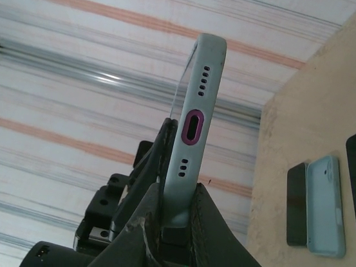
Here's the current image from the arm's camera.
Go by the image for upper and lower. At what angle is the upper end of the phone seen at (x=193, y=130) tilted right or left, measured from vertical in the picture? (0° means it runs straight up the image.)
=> Right by 13°
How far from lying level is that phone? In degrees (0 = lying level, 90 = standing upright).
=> 3°
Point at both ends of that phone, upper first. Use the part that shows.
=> (x=215, y=35) and (x=170, y=228)
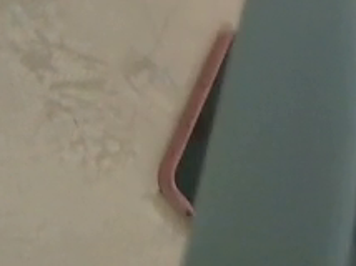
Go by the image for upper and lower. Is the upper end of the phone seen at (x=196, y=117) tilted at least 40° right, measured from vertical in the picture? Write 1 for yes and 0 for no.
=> 0
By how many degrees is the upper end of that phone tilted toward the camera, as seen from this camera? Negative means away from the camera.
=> -34
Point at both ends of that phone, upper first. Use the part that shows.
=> (x=226, y=29) and (x=164, y=211)
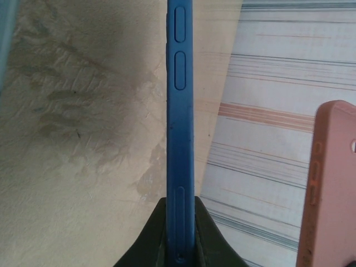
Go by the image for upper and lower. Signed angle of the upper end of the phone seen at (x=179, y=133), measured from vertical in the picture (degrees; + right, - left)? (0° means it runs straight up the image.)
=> -1
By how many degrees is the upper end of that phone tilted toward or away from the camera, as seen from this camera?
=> Away from the camera by 3°
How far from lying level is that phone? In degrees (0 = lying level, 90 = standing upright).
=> 13°
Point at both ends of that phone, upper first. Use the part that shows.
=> (x=178, y=0) and (x=181, y=266)
